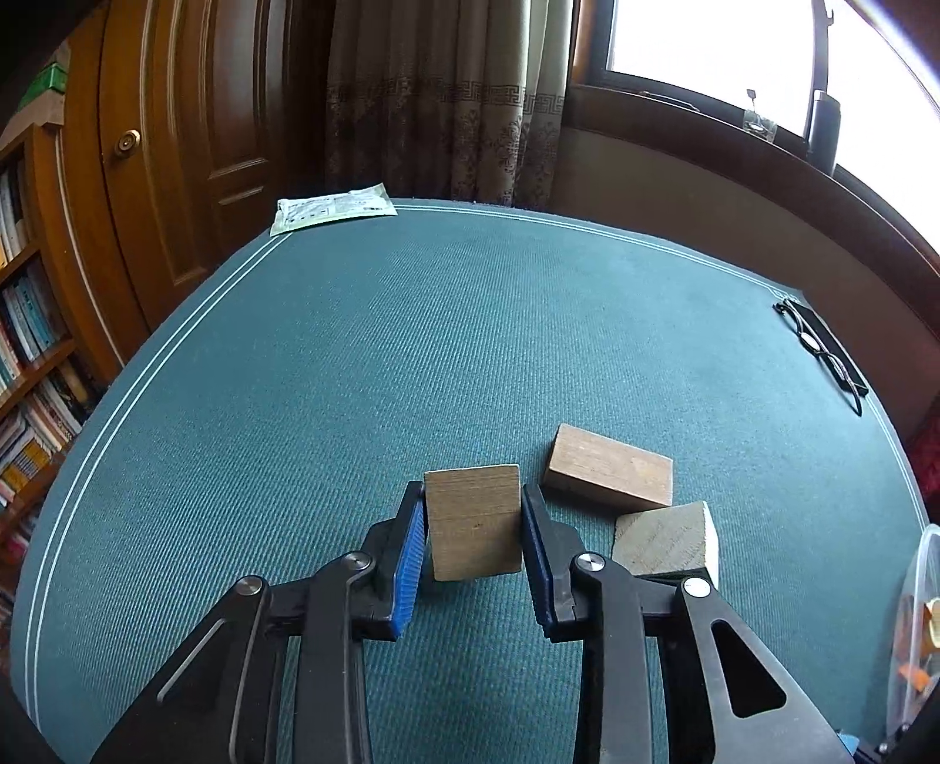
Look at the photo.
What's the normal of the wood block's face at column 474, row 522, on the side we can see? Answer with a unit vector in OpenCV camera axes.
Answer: [0.05, -0.10, -0.99]
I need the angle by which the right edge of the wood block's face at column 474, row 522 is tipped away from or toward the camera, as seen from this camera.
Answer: Away by 4 degrees.
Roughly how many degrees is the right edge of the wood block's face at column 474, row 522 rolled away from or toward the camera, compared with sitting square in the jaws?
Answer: Away by 2 degrees.
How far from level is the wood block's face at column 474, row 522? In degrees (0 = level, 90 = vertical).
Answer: 39 degrees.
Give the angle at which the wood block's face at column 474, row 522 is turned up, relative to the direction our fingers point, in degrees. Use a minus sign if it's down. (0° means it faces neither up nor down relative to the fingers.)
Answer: 18
